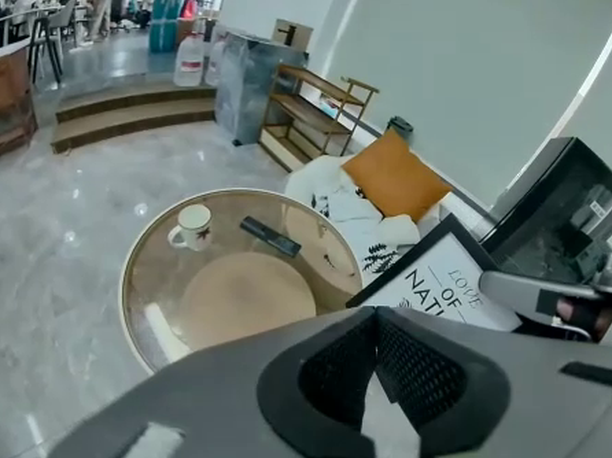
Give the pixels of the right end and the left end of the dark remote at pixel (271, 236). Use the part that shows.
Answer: (299, 253) and (242, 219)
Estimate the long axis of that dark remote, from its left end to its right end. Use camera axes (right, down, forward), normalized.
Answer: x=0.86, y=0.49, z=-0.12
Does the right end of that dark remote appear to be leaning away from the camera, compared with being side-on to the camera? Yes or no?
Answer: No
